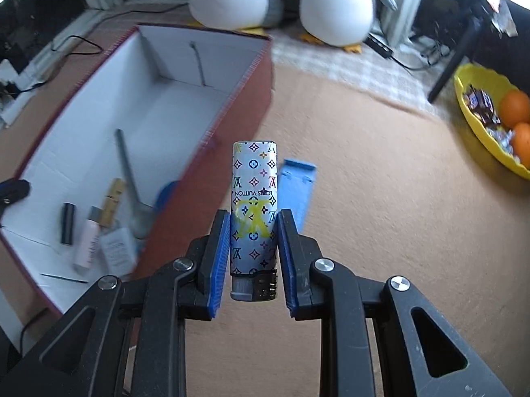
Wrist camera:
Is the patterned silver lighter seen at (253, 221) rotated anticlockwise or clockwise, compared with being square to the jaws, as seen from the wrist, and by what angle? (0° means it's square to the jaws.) anticlockwise by 1°
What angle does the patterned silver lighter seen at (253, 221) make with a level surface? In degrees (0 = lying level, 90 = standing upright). 9°
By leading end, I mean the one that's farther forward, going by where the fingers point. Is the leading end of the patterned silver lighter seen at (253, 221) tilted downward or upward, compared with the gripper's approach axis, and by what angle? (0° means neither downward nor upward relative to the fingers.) up by 54°
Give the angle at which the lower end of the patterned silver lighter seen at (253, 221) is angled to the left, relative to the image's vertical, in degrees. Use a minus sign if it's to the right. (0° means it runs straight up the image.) 0
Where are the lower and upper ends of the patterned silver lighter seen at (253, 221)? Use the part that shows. (254, 301) and (252, 141)
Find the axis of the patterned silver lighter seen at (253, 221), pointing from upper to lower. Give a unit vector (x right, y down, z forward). [0.02, 0.98, -0.19]
